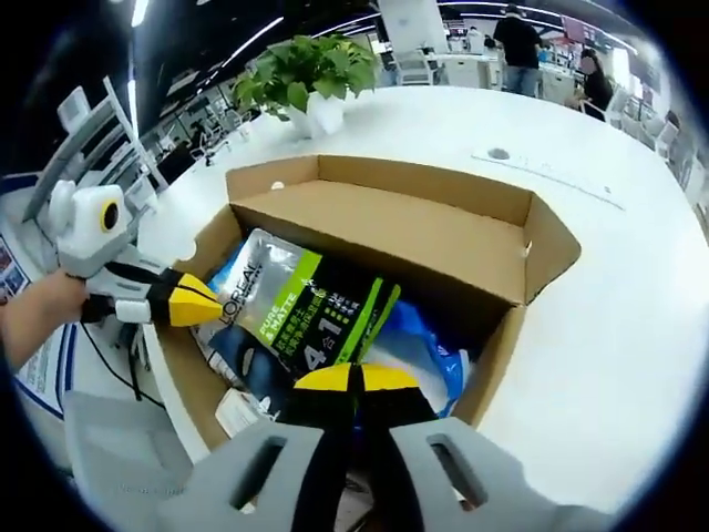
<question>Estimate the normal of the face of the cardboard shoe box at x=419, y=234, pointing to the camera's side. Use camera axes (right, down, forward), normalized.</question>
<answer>x=0.02, y=-0.86, z=-0.50</answer>
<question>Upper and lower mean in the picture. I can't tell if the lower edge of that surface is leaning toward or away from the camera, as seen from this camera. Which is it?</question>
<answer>toward the camera</answer>
